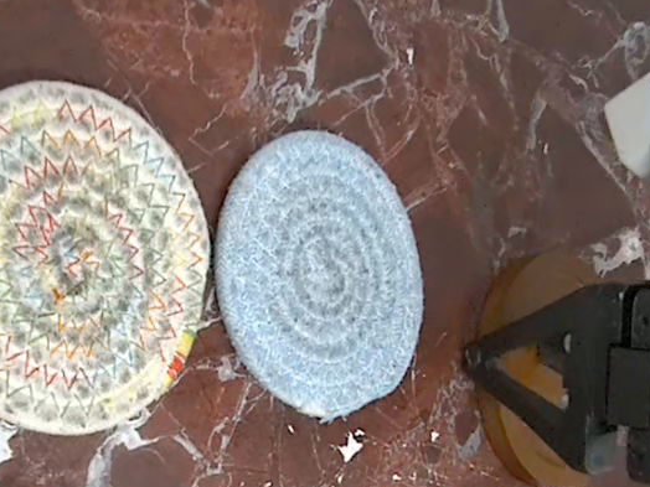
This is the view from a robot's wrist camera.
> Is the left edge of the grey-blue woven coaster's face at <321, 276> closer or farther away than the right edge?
closer
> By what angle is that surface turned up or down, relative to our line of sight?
9 degrees up
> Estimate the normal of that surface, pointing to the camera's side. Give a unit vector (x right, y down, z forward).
x=0.68, y=-0.14, z=-0.72
